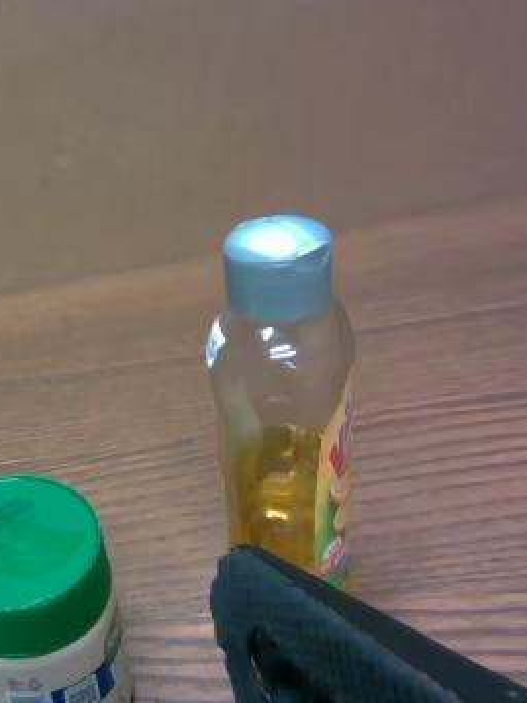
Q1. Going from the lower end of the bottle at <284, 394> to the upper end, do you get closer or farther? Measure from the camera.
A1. Closer

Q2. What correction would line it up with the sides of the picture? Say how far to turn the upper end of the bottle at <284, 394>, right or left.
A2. Turn it 3° right

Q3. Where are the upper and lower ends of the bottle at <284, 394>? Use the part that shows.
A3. <274, 215> and <293, 583>

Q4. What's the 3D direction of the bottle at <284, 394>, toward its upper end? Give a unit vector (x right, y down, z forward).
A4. (-0.04, -0.92, -0.39)

